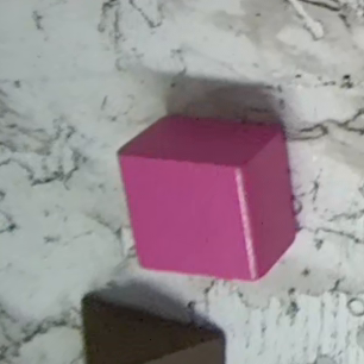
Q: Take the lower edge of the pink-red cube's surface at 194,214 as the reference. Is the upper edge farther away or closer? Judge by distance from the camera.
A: closer
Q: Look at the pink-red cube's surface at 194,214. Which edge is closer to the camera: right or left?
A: right
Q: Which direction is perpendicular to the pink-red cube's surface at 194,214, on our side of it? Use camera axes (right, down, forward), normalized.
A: [-0.58, 0.53, -0.62]
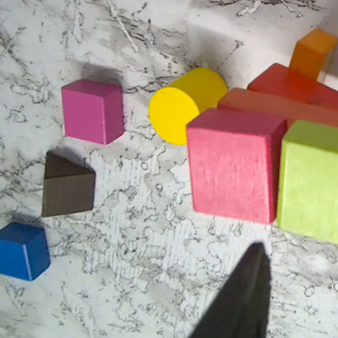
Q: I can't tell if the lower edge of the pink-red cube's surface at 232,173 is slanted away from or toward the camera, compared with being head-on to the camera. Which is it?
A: away
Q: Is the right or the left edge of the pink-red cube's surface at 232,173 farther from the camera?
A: left
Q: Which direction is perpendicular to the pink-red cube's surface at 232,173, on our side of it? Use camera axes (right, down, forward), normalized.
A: [-0.56, 0.47, -0.68]
